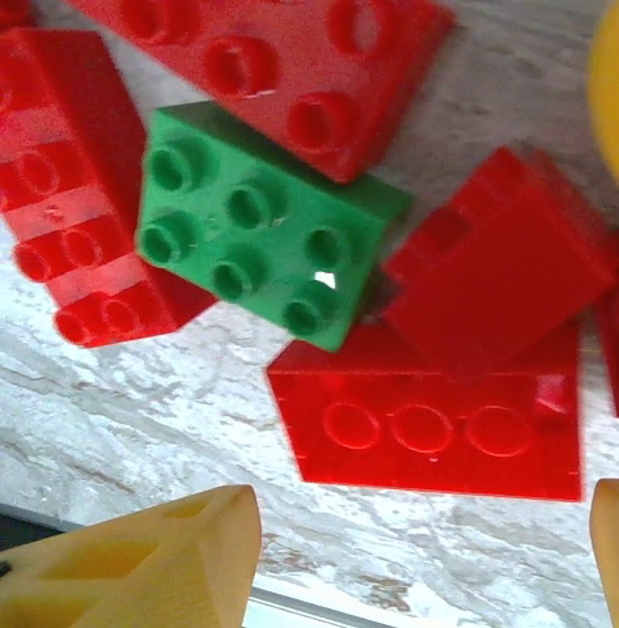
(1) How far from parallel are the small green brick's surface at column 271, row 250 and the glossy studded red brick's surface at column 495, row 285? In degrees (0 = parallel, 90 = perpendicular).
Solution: 2 degrees
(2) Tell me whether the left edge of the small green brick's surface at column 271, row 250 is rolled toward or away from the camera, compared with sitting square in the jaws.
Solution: Away
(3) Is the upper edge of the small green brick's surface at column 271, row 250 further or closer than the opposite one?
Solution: Closer
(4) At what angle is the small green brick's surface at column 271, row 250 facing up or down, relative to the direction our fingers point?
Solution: 0 degrees
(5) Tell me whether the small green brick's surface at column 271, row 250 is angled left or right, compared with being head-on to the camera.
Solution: Left
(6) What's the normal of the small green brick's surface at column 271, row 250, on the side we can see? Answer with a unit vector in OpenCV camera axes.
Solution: [-0.43, 0.42, -0.80]
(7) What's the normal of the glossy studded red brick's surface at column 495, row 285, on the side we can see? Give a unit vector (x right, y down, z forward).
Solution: [-0.46, 0.43, -0.78]
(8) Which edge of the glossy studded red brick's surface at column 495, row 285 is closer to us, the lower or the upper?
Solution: Upper
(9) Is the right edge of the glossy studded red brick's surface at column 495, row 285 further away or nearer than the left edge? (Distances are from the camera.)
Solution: Nearer
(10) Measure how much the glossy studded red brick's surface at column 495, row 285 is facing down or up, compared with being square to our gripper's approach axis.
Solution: Down by 1 degree
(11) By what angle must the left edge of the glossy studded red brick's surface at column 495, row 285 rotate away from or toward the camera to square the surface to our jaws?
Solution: Turn it toward the camera by 17 degrees
